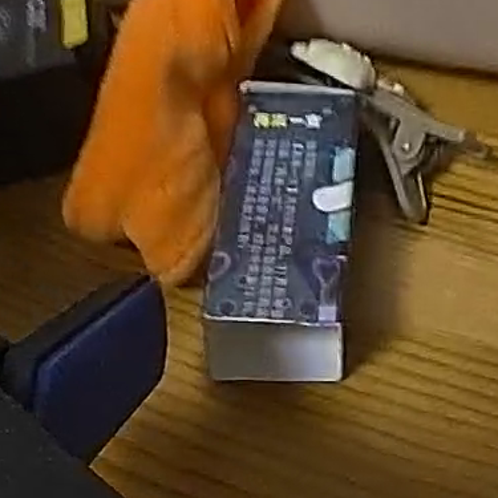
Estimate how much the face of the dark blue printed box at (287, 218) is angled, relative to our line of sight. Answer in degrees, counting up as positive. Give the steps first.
Normal (right, down, forward): (-0.16, -0.47, -0.87)
Result: 30

